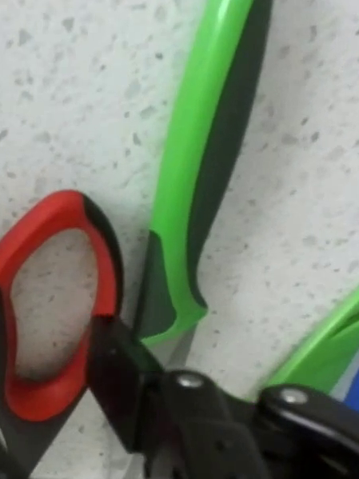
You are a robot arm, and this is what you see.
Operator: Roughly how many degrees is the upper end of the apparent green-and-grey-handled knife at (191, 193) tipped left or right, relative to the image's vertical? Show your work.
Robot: Ends: upper (238, 0); lower (150, 361)
Result: 14 degrees right.
